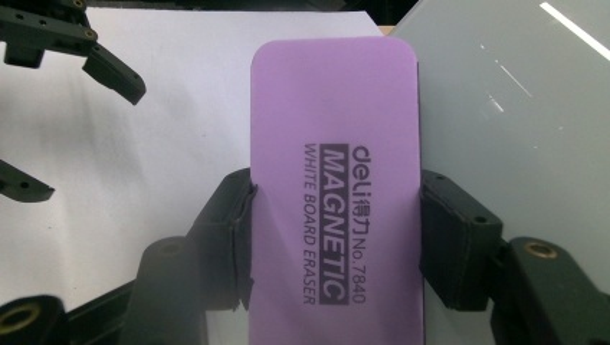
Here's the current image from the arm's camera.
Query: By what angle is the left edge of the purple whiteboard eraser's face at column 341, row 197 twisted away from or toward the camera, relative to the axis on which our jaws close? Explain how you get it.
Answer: Normal (right, down, forward): (-0.10, -0.05, -0.99)
Line between the fingertips: (1.00, 0.01, 0.01)
Result: 6° away from the camera
